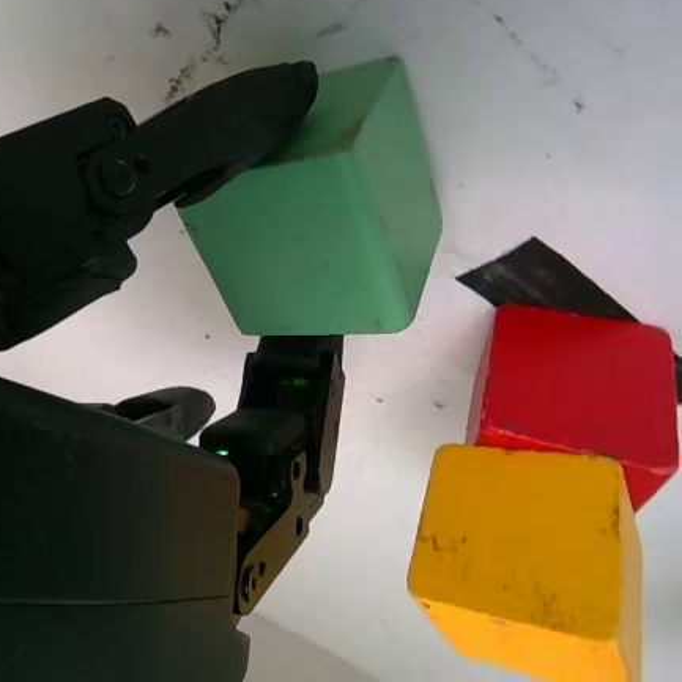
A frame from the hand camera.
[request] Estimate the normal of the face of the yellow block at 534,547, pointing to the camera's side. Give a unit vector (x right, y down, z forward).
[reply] [-0.35, -0.61, -0.71]
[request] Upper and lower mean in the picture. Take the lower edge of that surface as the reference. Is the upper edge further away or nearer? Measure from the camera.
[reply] Further away
